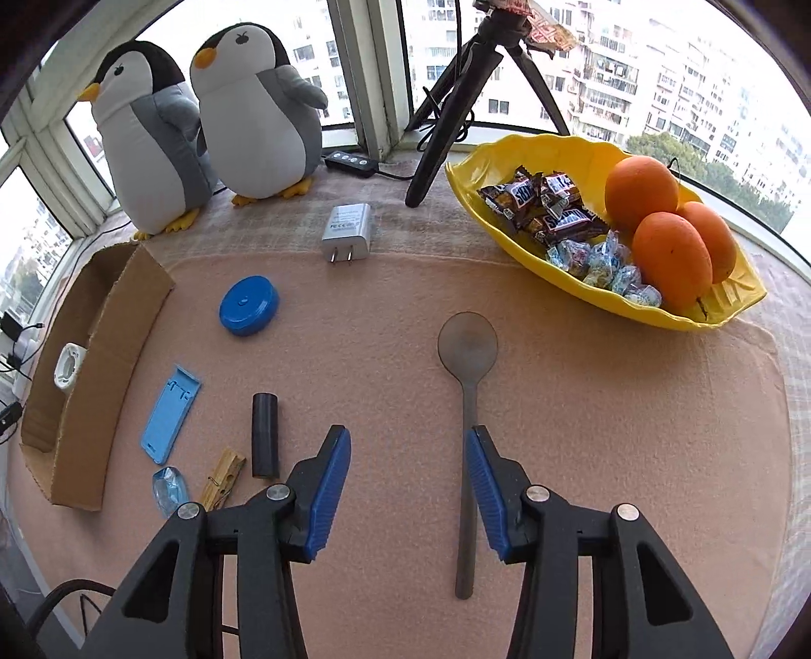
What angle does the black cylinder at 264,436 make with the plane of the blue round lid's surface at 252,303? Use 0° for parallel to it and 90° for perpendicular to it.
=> 0 degrees
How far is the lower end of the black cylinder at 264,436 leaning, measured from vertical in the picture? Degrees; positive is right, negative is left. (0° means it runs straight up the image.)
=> 1
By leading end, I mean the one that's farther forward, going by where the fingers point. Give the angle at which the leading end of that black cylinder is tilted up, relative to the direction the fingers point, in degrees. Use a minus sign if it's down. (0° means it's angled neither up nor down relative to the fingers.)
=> 49
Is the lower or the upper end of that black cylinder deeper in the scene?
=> the upper end
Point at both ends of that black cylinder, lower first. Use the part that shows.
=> 266,479 and 264,392
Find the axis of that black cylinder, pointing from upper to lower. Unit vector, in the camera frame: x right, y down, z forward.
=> (0.15, 0.86, -0.49)
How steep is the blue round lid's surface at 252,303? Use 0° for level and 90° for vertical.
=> 2 degrees
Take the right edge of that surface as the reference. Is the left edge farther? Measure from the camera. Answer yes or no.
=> yes
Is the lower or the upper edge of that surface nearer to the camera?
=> the lower edge
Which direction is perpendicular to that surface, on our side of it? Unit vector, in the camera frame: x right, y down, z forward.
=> (-0.09, -0.48, -0.87)
